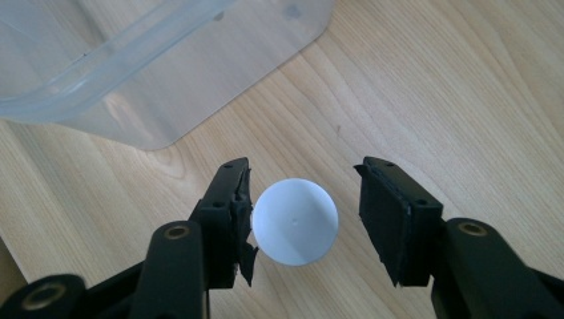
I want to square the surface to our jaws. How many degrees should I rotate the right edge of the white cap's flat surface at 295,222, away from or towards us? Turn it away from us by 2 degrees
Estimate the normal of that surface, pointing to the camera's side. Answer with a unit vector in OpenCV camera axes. x=-0.03, y=-0.16, z=-0.99
